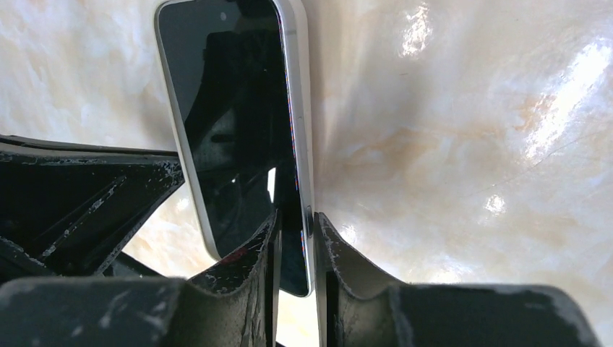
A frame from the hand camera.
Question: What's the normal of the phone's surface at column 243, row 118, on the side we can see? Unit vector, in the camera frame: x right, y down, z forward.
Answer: [-0.39, 0.42, -0.82]

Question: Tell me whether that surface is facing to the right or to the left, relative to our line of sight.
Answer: to the left

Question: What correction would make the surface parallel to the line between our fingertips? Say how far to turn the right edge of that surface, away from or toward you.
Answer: turn it away from me by 24°

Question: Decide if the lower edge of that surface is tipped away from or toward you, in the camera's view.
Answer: away from me

